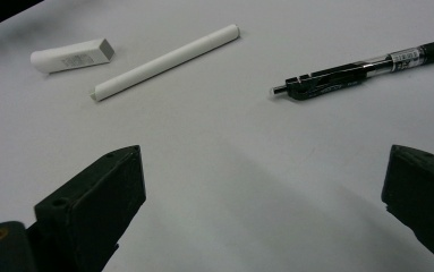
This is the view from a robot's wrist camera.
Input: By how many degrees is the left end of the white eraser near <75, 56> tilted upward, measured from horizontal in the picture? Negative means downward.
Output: -11
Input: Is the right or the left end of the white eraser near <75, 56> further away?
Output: left
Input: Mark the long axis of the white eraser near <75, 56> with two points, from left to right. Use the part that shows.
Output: <32, 64> and <112, 48>
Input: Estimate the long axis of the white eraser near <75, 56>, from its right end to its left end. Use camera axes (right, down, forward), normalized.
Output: x=-0.96, y=0.10, z=0.27
